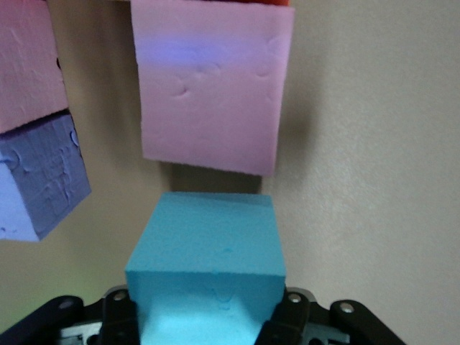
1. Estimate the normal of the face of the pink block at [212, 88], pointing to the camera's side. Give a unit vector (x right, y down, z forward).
(-0.16, 0.41, -0.90)
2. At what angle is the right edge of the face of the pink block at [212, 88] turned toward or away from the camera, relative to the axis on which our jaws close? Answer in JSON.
{"direction": "toward", "degrees": 9}
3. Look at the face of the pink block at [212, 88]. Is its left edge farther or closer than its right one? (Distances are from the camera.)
farther
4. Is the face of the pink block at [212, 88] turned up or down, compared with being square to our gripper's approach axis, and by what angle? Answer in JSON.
{"direction": "down", "degrees": 20}
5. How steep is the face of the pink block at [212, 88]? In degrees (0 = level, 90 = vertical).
1°
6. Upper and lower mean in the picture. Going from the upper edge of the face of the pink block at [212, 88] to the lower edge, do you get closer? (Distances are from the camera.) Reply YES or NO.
NO
